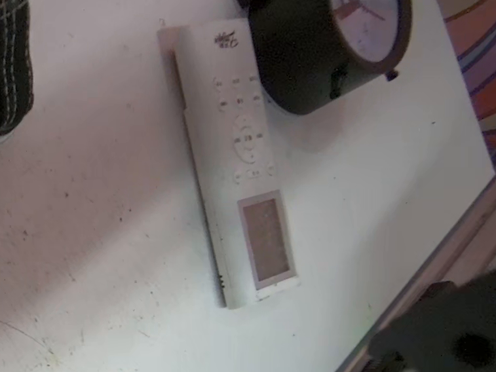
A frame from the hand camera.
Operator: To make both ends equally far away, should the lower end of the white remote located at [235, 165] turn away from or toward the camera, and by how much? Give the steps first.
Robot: Ends: lower [259, 302]; upper [208, 13]
Axis, upper to lower (right, down, forward): x=0.26, y=0.96, z=-0.10
Result: turn it 8° away from the camera
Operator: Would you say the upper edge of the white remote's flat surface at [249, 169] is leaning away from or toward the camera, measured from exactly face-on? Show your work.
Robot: Normal (right, down, forward): x=0.80, y=-0.27, z=-0.53
Result: away
